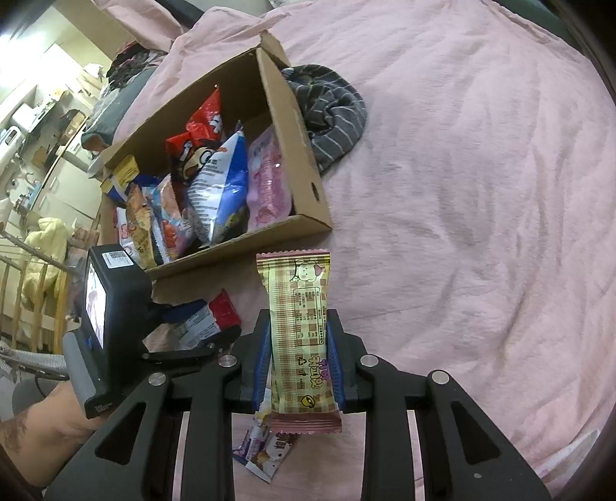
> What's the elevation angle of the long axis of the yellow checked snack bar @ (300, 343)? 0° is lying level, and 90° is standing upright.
7°
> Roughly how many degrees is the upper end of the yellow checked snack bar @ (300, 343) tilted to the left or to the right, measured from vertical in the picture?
3° left
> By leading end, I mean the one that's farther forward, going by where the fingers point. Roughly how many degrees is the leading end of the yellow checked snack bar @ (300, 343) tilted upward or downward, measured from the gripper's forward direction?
62° up
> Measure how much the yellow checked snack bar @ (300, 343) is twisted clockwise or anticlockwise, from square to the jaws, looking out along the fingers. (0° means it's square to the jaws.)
4° anticlockwise
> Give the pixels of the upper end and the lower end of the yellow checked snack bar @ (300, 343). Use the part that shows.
(294, 251) and (305, 434)
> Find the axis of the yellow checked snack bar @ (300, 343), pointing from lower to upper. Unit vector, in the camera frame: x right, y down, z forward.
[-0.06, -0.97, 0.25]
